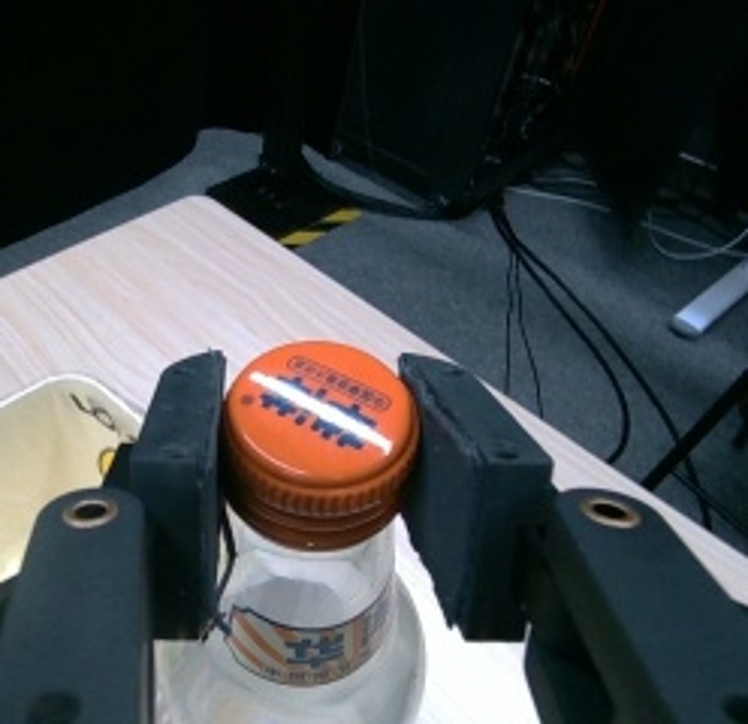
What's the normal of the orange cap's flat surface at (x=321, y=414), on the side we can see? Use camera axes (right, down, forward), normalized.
(0.14, -0.74, -0.66)
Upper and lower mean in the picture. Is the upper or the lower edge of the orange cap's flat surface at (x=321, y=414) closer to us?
the lower edge
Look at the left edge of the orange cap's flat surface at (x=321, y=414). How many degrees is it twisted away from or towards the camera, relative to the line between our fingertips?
1° towards the camera
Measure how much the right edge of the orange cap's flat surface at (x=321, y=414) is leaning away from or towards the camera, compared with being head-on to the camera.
7° away from the camera
